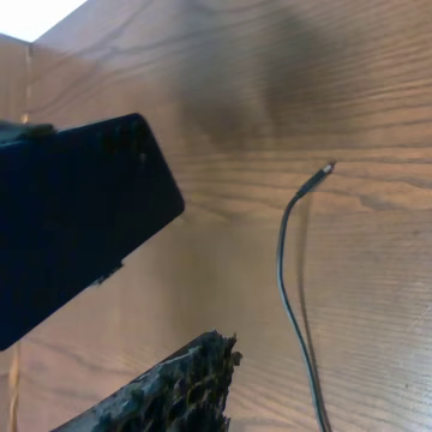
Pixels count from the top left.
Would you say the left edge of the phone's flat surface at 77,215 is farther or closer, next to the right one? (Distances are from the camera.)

closer

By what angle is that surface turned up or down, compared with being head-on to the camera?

13° up

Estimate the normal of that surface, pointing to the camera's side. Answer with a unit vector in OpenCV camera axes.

[0.84, -0.17, -0.52]

